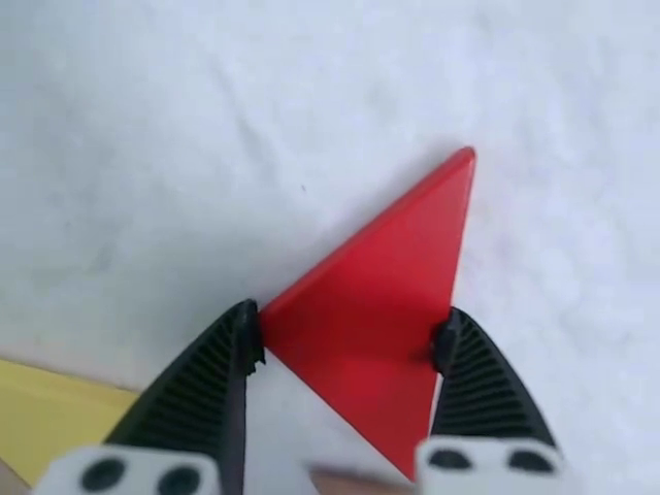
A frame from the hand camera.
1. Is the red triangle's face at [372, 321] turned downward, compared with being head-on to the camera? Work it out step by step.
Normal (right, down, forward): (-0.05, 0.42, -0.90)
Result: yes
